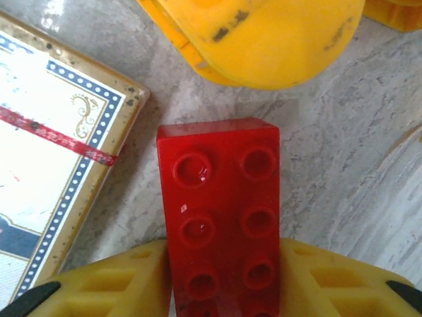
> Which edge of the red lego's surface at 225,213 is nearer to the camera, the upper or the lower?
upper
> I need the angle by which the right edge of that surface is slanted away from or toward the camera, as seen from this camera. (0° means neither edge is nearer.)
away by 10°
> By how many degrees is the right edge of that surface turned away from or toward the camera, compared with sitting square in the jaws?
away by 8°
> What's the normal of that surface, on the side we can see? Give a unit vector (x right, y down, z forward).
(0.11, 0.25, -0.96)
